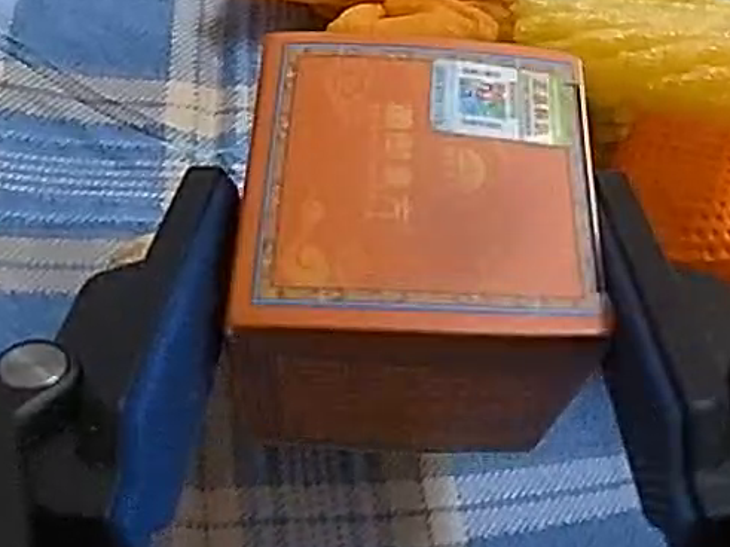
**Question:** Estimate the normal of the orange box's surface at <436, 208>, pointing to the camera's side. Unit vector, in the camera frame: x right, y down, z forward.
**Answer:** x=0.01, y=-0.43, z=-0.90

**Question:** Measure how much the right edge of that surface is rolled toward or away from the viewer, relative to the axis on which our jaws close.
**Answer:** 3° away from the viewer.

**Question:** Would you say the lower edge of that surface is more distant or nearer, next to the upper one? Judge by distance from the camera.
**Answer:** Nearer.

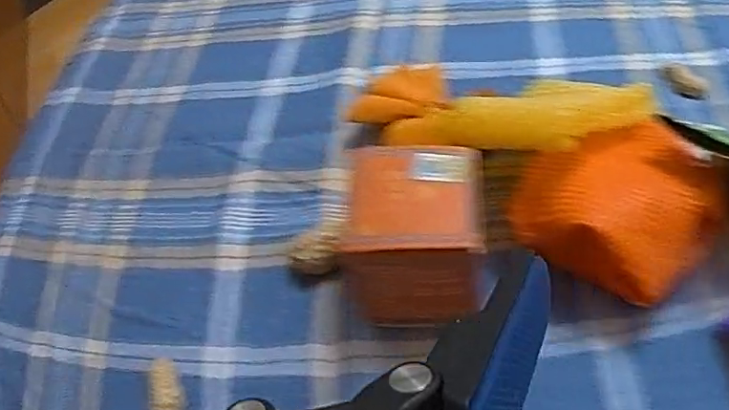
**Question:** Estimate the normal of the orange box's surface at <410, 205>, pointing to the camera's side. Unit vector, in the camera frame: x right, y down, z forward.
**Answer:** x=-0.16, y=-0.63, z=-0.76

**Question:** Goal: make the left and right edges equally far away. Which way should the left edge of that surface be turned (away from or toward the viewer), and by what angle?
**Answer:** Turn it 7° toward the viewer.

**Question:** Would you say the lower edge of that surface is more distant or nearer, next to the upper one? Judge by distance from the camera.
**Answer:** Nearer.

